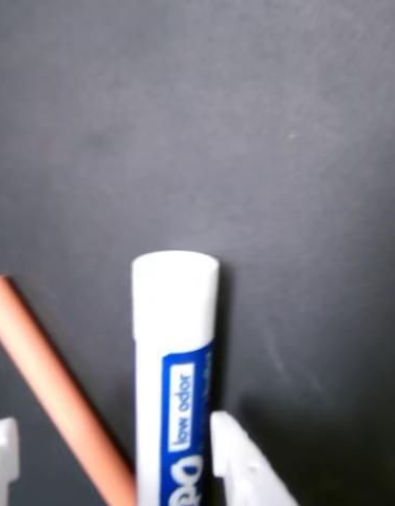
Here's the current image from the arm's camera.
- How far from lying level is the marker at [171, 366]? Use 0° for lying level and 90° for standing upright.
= 0 degrees
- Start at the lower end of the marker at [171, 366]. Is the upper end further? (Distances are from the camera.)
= nope
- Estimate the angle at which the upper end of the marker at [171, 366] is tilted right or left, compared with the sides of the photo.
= left by 1 degree
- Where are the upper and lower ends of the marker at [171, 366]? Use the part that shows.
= [170, 251] and [174, 505]
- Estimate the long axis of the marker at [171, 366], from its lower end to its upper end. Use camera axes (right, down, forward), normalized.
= x=0.00, y=-0.97, z=-0.23
